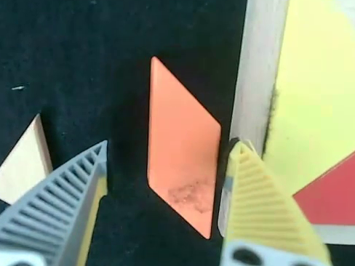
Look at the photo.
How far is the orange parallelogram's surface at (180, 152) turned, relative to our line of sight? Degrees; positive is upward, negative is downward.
-25

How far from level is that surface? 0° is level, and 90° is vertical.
2 deg

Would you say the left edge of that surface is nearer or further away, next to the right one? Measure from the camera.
nearer

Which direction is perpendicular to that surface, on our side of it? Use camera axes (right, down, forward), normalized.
[0.13, 0.37, -0.92]

